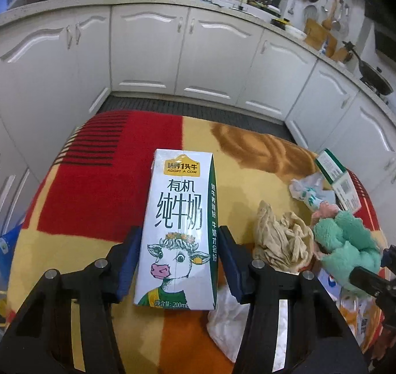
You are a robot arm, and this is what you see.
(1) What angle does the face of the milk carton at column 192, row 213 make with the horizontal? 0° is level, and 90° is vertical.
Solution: 6 degrees
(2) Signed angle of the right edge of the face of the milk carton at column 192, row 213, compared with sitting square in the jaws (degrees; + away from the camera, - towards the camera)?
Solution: 2
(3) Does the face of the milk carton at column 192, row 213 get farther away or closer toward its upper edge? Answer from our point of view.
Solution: farther away
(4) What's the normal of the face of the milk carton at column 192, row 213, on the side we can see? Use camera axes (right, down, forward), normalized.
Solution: x=0.13, y=-0.53, z=-0.84
